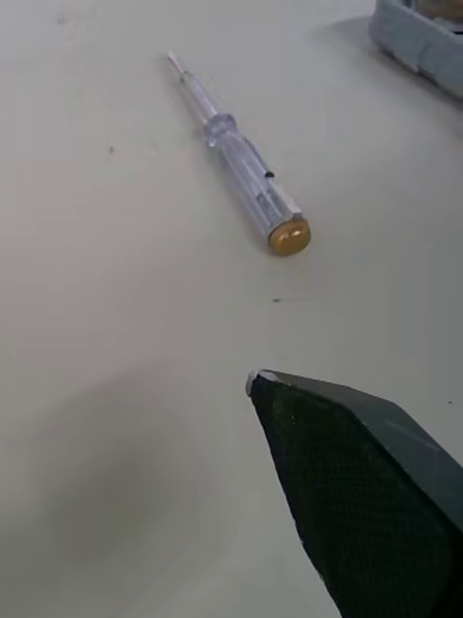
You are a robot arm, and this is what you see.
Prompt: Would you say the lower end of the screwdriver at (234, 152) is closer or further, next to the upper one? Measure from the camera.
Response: Closer.

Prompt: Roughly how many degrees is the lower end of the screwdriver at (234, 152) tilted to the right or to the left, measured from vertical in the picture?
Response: Right by 33°.

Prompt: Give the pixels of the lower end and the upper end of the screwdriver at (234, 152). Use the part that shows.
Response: (298, 251) and (169, 52)

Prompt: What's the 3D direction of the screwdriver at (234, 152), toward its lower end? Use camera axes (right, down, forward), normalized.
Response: x=0.37, y=0.78, z=-0.50

